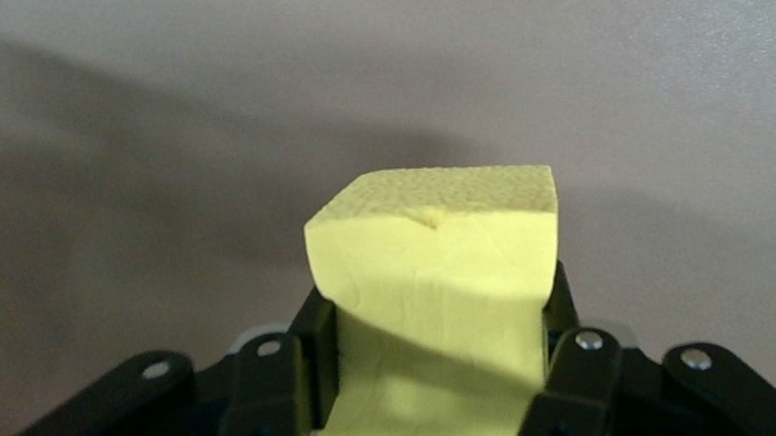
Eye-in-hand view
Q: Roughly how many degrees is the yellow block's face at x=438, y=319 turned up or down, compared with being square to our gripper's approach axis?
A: up by 3°
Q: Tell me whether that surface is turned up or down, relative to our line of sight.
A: down
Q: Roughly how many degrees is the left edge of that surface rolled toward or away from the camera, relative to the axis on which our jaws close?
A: away by 3°
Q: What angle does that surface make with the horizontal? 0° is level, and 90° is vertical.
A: 1°
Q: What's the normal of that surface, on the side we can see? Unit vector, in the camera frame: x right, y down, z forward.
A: x=-0.20, y=0.29, z=-0.93
